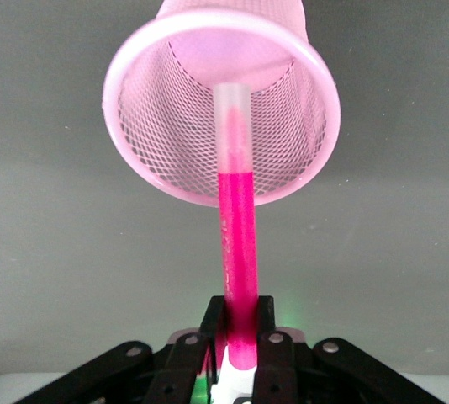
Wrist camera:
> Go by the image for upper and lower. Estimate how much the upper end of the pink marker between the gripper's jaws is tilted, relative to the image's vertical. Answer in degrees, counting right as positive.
-2
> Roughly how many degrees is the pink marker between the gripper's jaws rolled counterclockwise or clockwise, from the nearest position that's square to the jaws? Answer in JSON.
{"direction": "none", "degrees": 0}
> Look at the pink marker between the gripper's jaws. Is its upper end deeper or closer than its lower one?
Closer
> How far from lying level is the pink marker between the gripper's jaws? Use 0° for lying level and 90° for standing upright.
38°
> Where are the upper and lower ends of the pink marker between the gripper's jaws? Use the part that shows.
(233, 83) and (243, 370)
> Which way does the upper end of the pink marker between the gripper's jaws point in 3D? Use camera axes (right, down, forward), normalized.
[-0.04, -0.98, -0.18]
